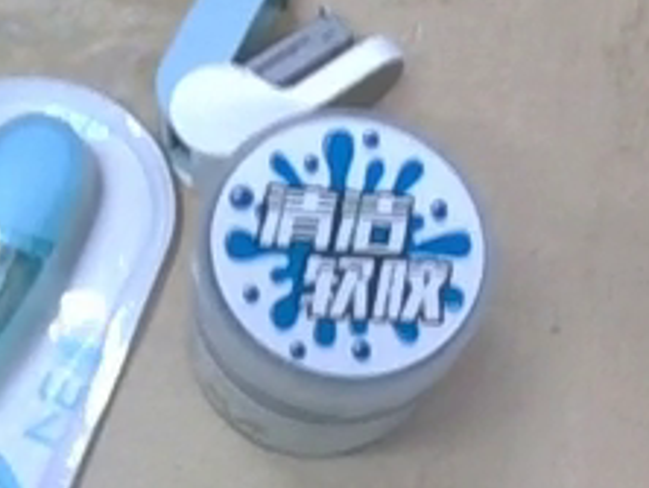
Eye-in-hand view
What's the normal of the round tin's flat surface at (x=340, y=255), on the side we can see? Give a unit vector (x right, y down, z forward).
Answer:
(0.10, -0.35, -0.93)
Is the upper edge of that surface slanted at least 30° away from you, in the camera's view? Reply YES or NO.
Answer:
NO
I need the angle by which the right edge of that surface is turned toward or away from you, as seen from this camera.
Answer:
7° away from me
